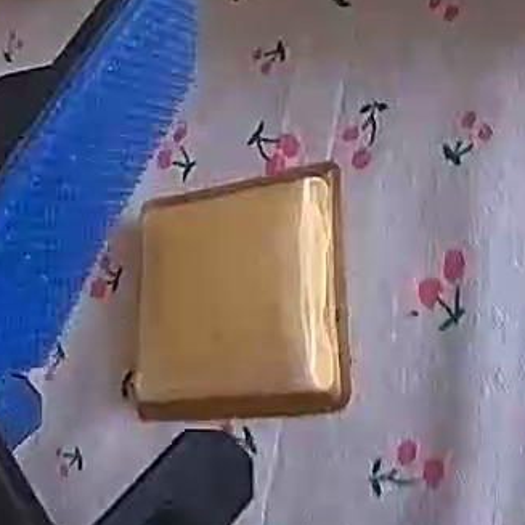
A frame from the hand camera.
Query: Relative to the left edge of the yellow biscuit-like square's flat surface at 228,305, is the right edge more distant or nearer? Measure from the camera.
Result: nearer
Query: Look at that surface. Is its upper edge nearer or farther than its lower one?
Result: farther
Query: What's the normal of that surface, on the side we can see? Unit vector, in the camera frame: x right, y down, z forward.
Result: (-0.64, -0.23, -0.74)
